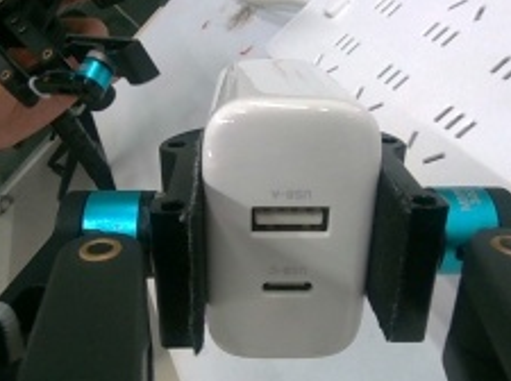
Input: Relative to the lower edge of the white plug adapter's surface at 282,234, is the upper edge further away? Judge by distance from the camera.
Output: no
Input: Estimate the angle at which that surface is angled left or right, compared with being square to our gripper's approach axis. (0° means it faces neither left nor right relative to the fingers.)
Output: left by 4°
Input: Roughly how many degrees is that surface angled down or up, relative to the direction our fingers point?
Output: down by 1°
